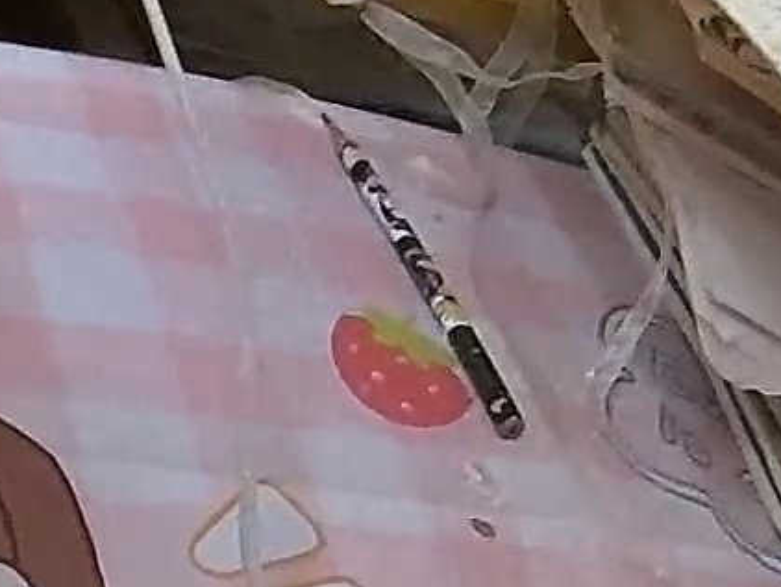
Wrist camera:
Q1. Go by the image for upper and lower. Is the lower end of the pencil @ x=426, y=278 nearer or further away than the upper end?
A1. nearer

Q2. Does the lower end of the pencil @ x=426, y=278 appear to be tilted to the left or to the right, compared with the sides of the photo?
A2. to the right

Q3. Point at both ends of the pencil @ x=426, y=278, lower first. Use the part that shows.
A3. x=517, y=439 and x=326, y=122

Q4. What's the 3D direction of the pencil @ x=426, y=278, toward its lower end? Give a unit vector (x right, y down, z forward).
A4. [0.38, 0.64, -0.67]

